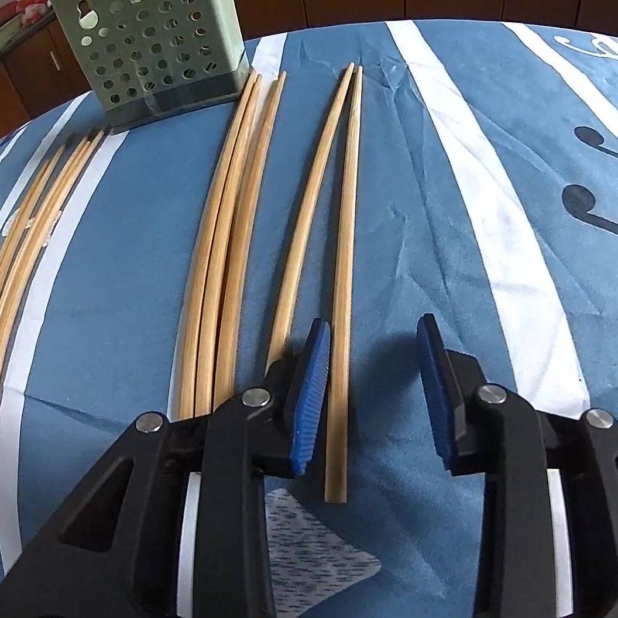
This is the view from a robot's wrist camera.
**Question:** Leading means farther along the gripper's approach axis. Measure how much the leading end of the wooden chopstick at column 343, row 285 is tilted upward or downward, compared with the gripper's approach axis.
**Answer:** 38 deg up

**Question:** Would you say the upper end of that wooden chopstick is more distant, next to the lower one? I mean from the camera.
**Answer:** yes

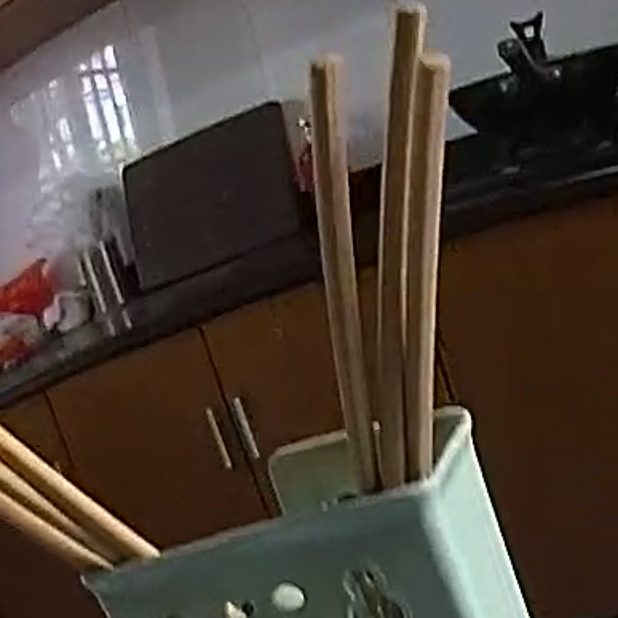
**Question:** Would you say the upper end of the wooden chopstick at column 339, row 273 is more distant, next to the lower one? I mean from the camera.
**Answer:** no

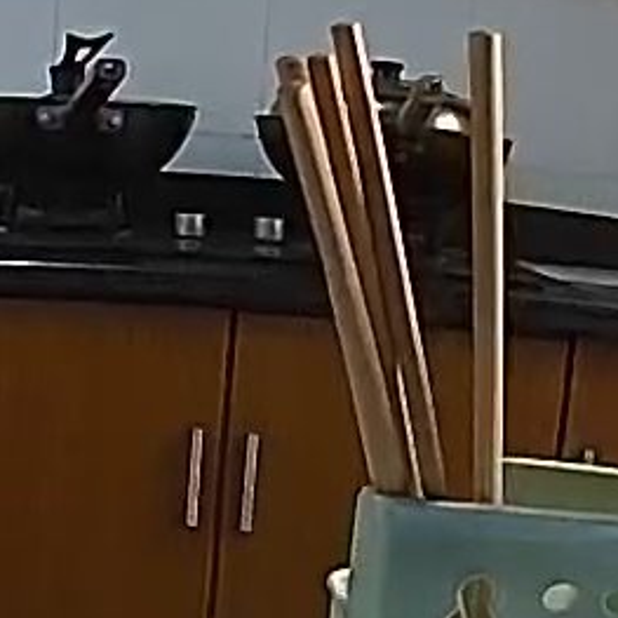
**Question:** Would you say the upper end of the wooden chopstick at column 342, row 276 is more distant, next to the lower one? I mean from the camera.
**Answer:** no

